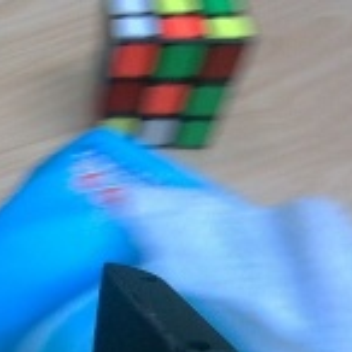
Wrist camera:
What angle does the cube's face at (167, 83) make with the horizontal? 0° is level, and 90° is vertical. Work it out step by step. Normal (right, down, forward): [0.21, 0.60, -0.77]
Up: [0.23, -0.71, -0.67]
Result: 82°
